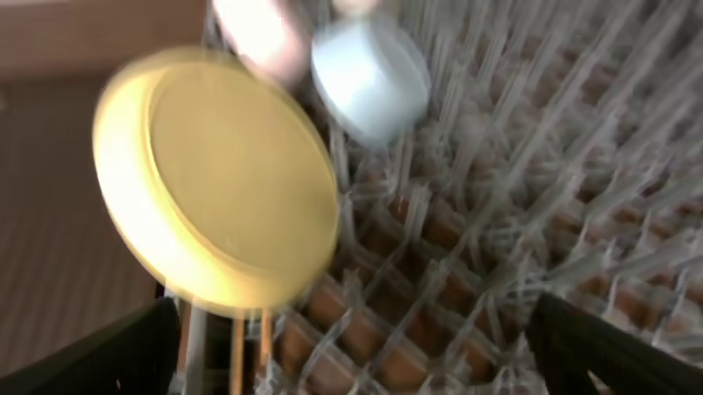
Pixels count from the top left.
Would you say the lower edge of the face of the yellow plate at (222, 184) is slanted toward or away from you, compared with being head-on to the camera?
toward me

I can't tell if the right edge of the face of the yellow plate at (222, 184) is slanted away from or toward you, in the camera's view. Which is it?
away from me

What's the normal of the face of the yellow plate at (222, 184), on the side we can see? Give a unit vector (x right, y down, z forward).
(0.79, -0.36, -0.50)

